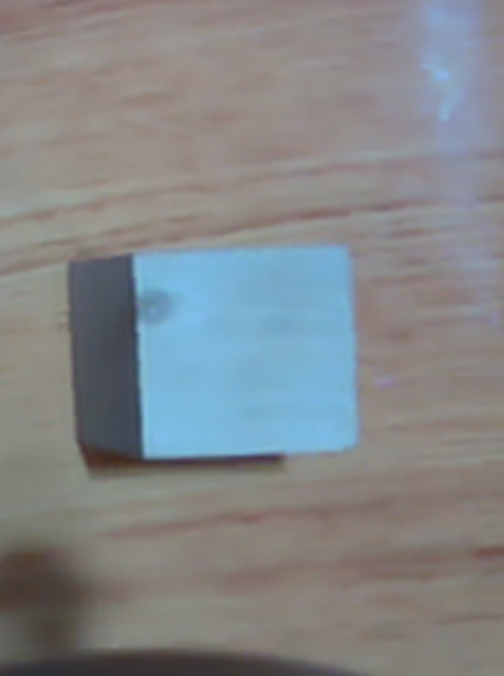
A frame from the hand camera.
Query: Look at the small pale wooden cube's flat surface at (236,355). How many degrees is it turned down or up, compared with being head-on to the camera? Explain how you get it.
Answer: Normal (right, down, forward): (0.41, 0.00, -0.91)
Result: 0 degrees
